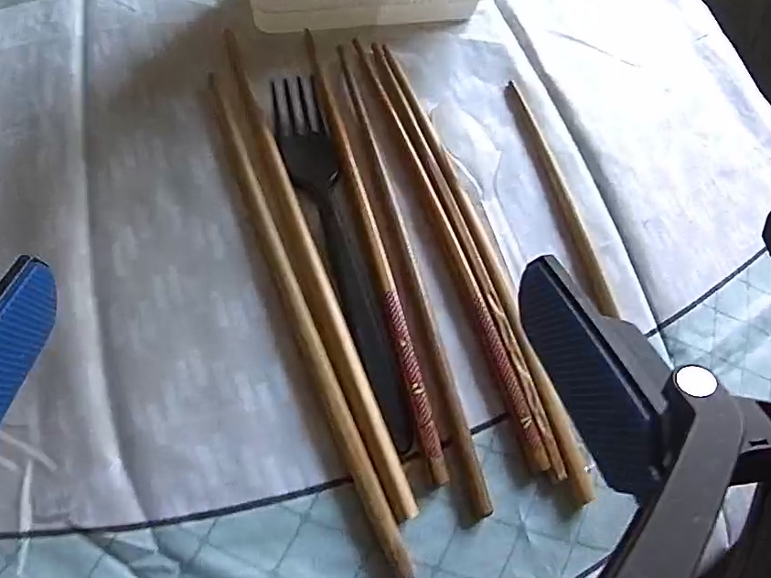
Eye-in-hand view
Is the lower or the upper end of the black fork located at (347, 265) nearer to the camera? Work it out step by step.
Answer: Ends: lower (408, 452); upper (285, 77)
Axis, upper to lower (right, down, forward): (0.32, 0.92, -0.23)
Result: Lower.
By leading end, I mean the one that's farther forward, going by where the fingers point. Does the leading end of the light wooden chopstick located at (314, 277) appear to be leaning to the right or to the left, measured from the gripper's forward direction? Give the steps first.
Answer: Ends: upper (223, 30); lower (408, 519)
Axis, lower to upper (right, down, forward): (-0.38, -0.90, 0.22)
Fingers: (-0.17, -0.55, 0.82)
Result: Left.
